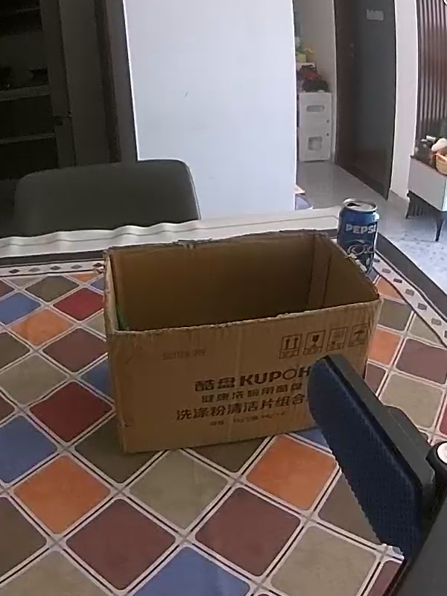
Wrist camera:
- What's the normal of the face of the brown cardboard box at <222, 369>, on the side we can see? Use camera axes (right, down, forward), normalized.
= (0.20, 0.55, -0.81)
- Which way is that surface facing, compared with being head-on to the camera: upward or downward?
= downward
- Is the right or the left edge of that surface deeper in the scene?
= the right edge
